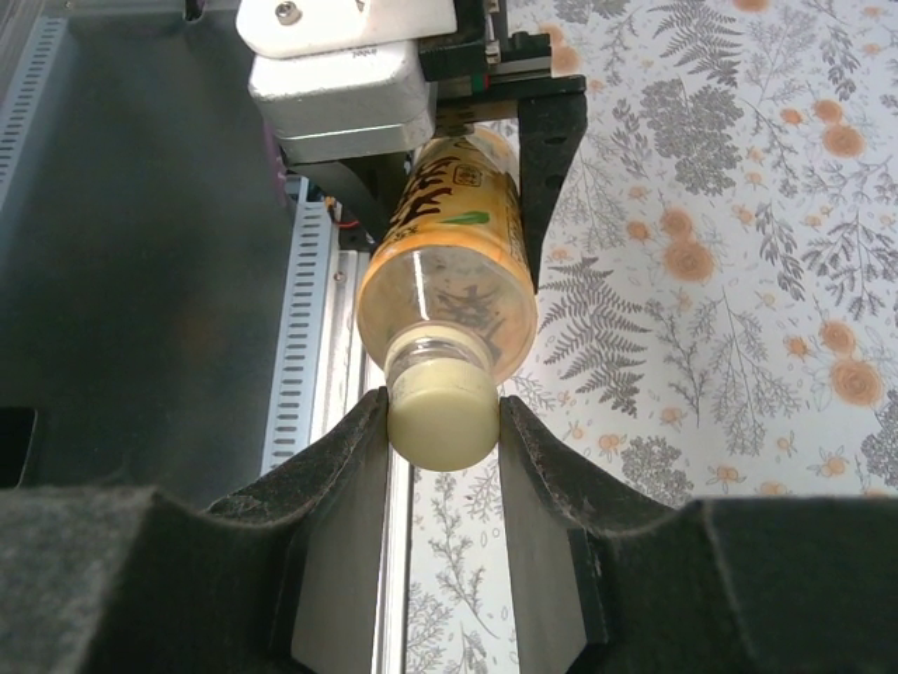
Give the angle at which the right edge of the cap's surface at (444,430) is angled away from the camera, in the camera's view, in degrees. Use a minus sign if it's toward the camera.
2
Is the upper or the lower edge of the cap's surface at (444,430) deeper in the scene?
the lower edge
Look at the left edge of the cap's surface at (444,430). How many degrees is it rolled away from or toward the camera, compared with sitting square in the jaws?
toward the camera by 2 deg
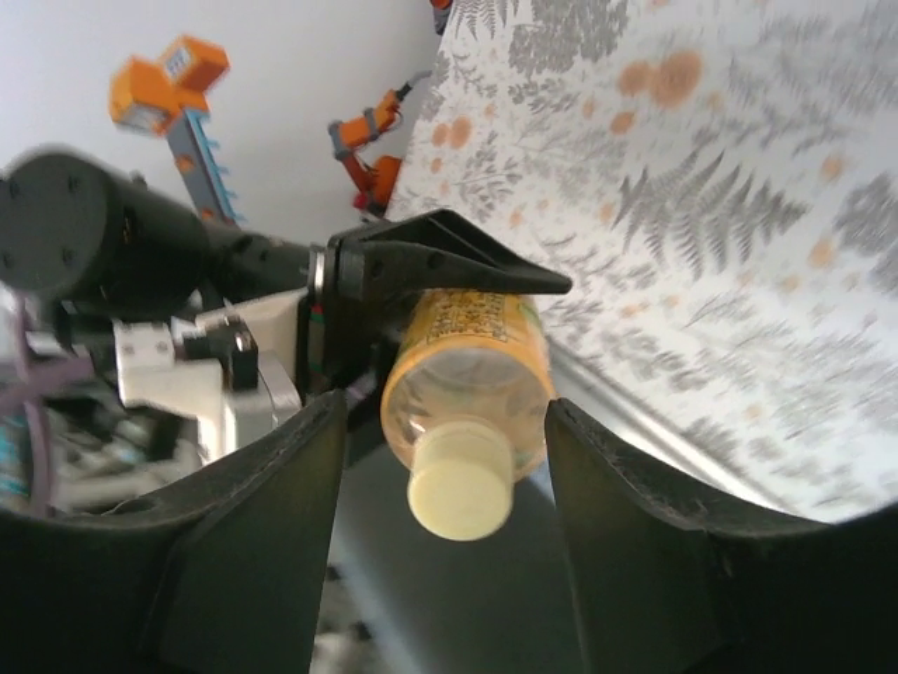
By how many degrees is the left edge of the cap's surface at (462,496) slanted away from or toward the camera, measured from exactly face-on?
away from the camera by 4 deg
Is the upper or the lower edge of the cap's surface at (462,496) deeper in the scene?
the lower edge
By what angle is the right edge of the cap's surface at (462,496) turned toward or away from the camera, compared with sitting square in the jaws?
toward the camera by 4 deg
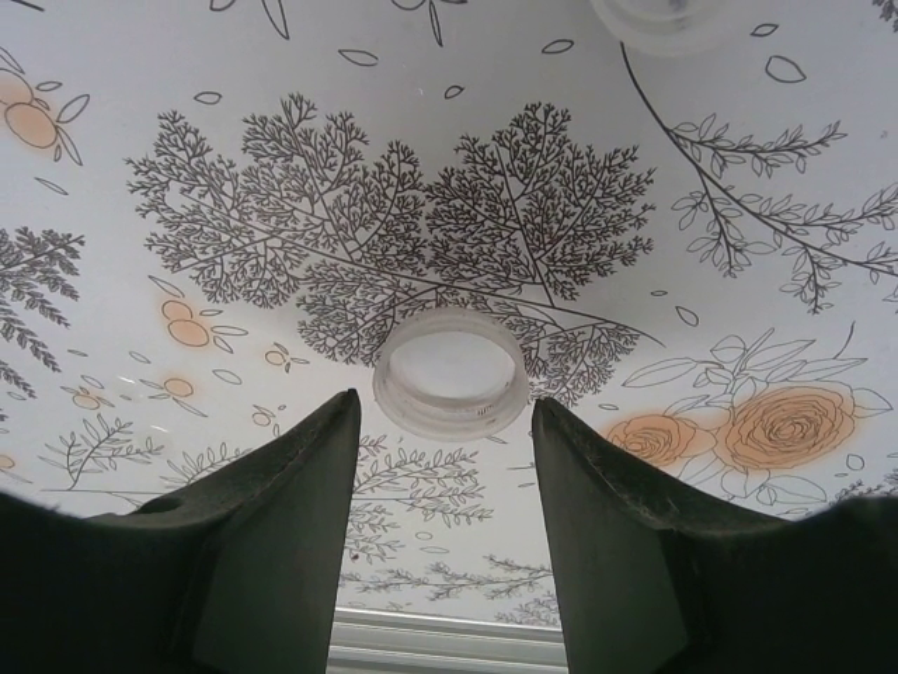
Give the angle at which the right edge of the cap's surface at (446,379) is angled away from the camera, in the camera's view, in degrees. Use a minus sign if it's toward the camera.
-3
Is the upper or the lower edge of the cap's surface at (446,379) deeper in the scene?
the lower edge
